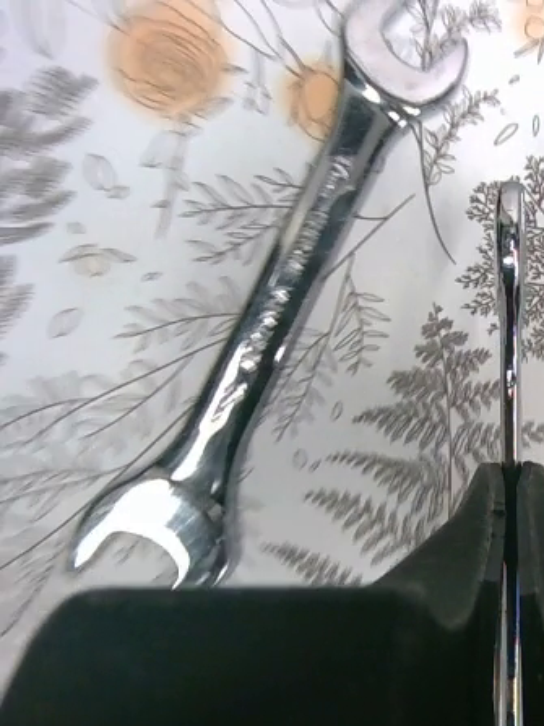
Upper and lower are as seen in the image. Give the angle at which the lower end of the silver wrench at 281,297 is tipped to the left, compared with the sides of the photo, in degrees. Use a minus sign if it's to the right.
26
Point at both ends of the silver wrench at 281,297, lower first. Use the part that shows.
140,589 and 422,12
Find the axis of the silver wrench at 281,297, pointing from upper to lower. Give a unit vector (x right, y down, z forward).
x=-0.42, y=0.91, z=0.05
